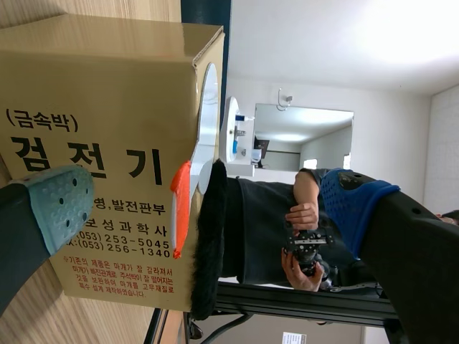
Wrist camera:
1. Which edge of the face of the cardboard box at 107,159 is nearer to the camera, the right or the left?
Right
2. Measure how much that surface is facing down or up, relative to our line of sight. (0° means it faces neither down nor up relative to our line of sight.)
35° down
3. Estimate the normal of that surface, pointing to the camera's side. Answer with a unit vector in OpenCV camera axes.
(-0.11, 0.55, -0.83)
